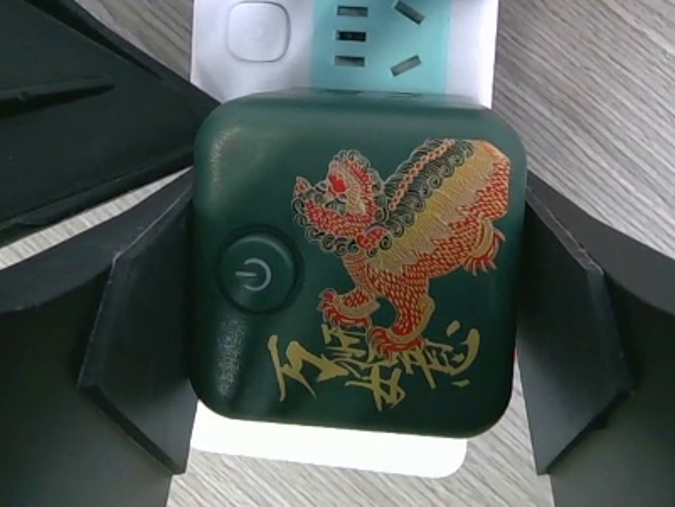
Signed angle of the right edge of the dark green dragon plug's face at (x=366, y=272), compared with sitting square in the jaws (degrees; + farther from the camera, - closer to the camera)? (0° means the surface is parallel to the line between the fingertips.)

-3

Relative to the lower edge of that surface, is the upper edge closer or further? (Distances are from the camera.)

closer

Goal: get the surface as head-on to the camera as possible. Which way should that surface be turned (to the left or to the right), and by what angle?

turn it right by 4 deg

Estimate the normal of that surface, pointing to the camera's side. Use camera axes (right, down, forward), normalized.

x=-0.10, y=0.23, z=-0.97

